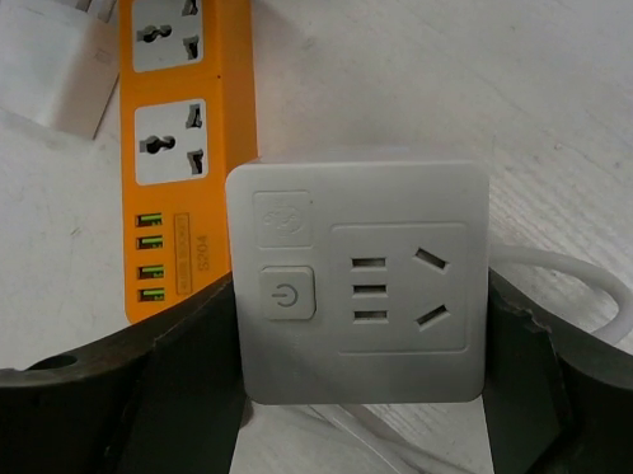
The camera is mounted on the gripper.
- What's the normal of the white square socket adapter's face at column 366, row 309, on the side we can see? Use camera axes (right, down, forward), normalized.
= (-0.13, 0.21, -0.97)
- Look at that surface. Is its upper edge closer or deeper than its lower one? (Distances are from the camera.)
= Closer.
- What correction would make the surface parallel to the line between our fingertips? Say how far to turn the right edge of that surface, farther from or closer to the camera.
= Turn it 1 degree closer to the camera.
